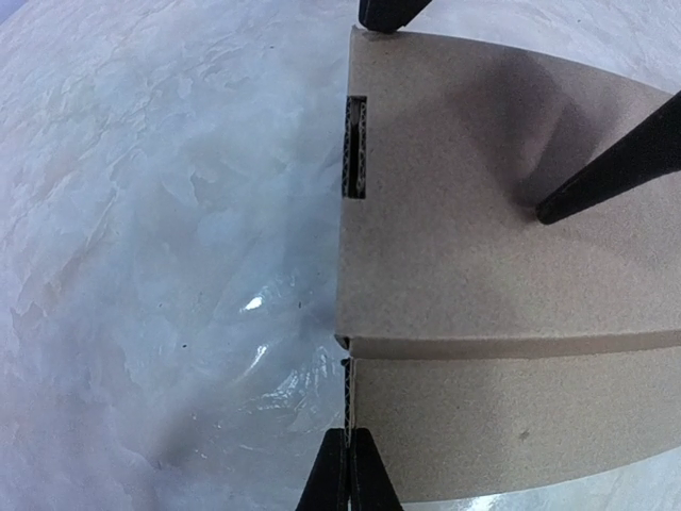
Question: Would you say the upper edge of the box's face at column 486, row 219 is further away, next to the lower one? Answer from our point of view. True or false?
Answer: True

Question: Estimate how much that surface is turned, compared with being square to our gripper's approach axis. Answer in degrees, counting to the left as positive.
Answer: -1

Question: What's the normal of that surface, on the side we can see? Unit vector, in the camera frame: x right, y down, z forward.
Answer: (-0.01, -0.29, -0.96)

